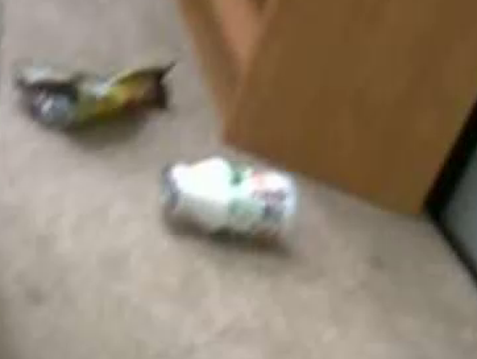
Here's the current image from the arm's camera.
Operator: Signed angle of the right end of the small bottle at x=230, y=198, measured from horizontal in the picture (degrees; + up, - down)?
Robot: -9
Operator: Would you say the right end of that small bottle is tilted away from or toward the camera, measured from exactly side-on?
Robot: away
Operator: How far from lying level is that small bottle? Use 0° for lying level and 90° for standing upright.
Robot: 3 degrees
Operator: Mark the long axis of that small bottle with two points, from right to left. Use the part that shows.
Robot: x=296, y=208 and x=162, y=188
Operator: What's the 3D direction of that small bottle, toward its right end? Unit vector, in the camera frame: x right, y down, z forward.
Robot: x=0.83, y=0.10, z=0.56
